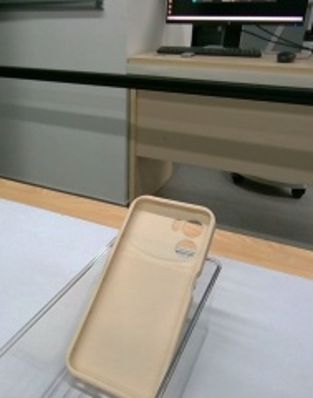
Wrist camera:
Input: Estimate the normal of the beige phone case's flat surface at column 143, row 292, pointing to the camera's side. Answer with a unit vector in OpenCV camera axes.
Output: [-0.13, -0.53, -0.84]
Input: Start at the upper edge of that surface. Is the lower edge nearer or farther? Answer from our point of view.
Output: Nearer
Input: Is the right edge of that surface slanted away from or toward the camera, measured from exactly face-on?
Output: Toward
